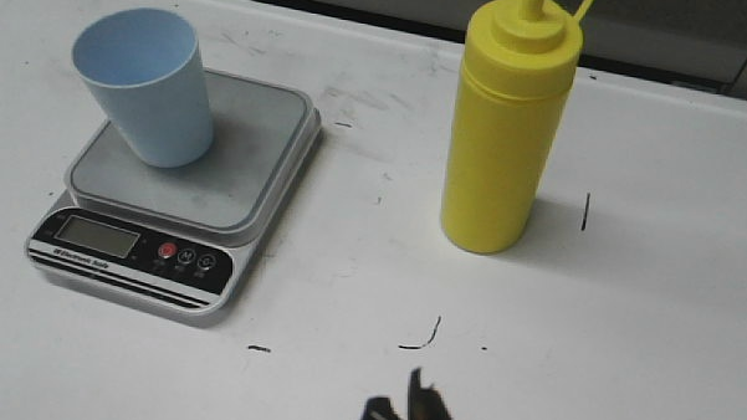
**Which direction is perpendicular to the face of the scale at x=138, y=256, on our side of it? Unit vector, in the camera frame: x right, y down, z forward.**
[-0.04, -0.54, -0.84]

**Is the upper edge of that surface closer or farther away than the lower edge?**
farther away

